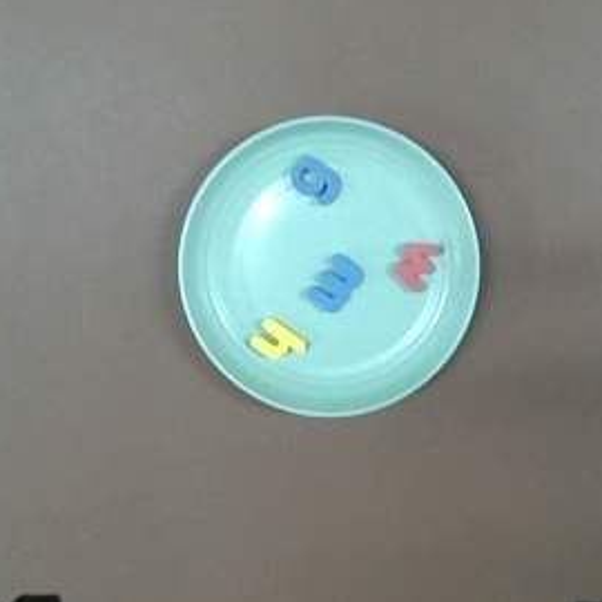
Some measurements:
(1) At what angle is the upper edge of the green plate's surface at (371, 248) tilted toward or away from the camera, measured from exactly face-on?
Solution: Toward the camera by 4°
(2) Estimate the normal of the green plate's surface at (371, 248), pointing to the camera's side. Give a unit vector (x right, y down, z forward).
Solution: x=-0.03, y=0.12, z=-0.99
